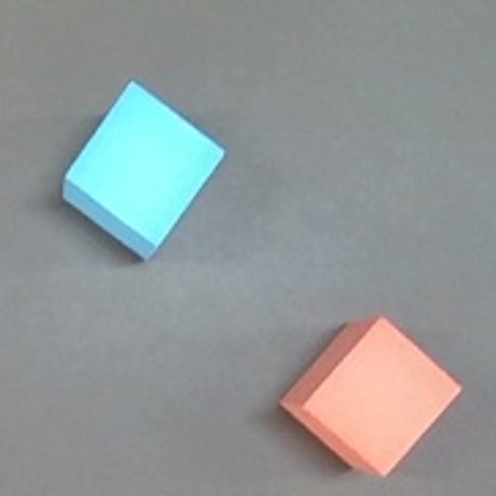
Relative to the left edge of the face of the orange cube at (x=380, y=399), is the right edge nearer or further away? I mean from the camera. further away
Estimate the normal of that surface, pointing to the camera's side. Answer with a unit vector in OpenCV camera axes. [0.15, -0.12, -0.98]
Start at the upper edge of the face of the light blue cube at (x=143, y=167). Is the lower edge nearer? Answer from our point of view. yes
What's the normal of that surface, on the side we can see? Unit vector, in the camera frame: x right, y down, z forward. [0.19, -0.09, -0.98]
